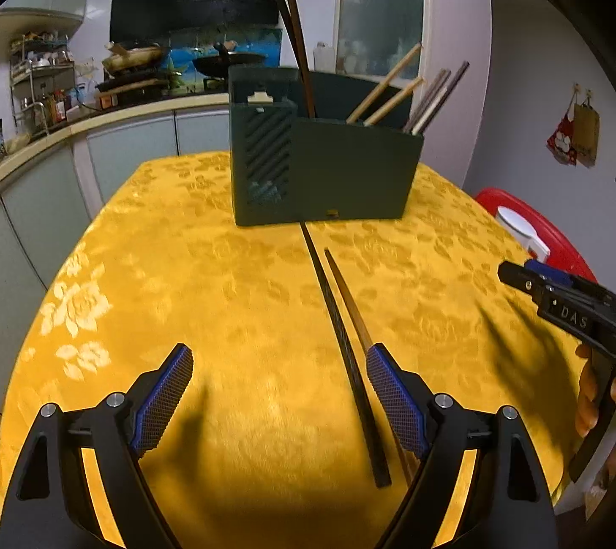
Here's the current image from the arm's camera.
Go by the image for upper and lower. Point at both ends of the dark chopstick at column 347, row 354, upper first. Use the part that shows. column 301, row 221 and column 384, row 486
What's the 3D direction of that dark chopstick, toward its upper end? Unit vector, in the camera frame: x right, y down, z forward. [-0.21, -0.67, 0.71]
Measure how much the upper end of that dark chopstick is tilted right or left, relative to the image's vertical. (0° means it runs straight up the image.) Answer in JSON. {"direction": "left", "degrees": 17}
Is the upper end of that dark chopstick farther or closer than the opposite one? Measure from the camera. Farther
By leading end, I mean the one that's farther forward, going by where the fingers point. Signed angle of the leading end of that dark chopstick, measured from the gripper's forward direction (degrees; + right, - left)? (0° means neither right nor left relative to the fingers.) -8
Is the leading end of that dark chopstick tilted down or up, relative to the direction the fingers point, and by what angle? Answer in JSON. {"direction": "up", "degrees": 28}
